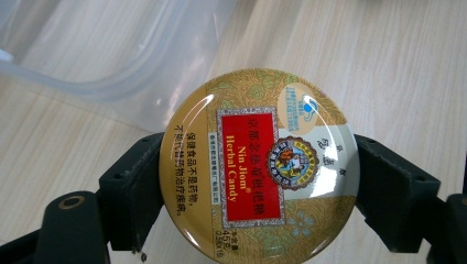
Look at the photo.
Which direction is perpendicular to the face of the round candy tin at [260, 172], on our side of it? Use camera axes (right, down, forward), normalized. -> x=-0.01, y=-0.09, z=-1.00
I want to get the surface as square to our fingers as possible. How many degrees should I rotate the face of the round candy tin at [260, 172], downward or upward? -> turn it 22 deg downward
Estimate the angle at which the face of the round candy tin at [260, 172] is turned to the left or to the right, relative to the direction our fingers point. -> 1 deg to the left
